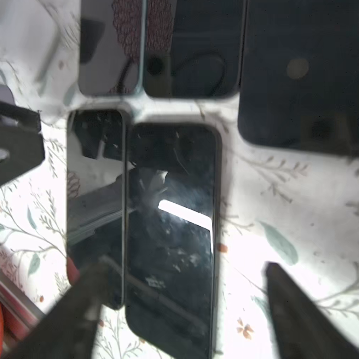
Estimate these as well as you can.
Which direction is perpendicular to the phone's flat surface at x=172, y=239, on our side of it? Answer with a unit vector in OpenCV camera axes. (-0.51, 0.15, -0.84)
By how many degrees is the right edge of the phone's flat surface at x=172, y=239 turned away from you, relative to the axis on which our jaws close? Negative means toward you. -30
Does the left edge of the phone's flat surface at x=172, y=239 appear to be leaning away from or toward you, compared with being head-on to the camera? Away from me
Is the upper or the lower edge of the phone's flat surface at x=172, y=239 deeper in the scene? The lower edge
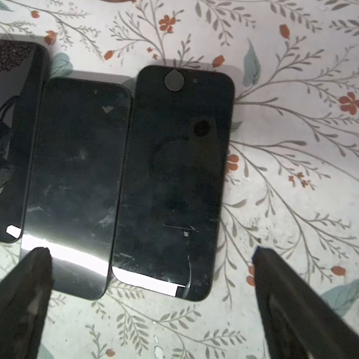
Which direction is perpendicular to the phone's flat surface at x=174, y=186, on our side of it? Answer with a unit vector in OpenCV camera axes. (-0.08, 0.16, -0.98)
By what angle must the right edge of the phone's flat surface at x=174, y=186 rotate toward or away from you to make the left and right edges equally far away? Turn it 5° away from me
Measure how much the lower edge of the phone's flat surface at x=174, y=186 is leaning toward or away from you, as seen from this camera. 11° away from me
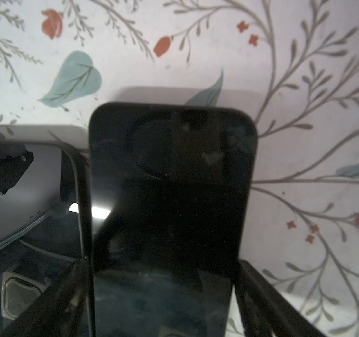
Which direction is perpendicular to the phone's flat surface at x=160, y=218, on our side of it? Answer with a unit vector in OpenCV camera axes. (-0.05, 0.25, -0.97)
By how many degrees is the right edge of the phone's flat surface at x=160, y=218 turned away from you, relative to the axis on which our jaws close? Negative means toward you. -9
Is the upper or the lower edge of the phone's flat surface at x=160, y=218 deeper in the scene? The lower edge
